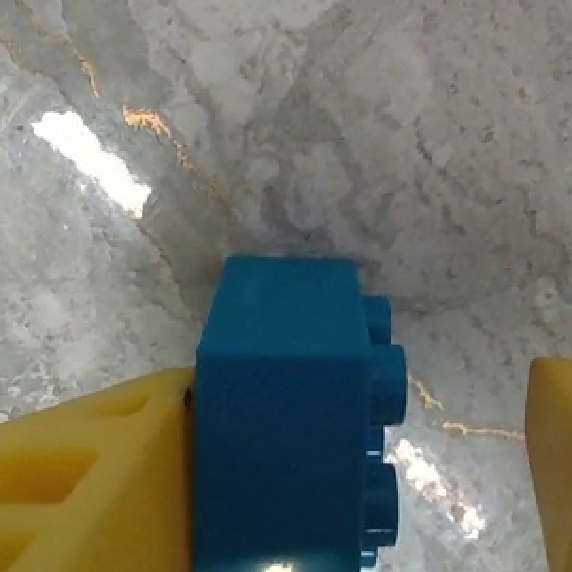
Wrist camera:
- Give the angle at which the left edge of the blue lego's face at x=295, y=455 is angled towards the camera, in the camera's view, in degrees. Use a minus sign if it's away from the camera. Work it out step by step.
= Normal (right, down, forward): x=-0.06, y=0.23, z=-0.97
Result: -3
